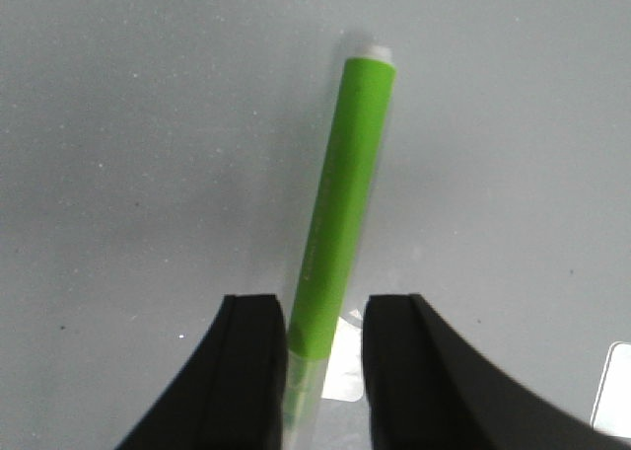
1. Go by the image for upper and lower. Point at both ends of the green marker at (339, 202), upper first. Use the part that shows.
(374, 45) and (305, 359)
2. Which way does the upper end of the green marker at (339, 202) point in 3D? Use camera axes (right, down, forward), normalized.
x=0.21, y=-0.97, z=-0.13
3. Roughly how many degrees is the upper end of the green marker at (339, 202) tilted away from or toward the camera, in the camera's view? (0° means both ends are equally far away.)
5 degrees toward.
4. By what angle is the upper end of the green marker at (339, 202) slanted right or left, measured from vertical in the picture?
12 degrees right.
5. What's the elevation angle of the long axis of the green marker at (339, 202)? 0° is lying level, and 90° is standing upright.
2 degrees.
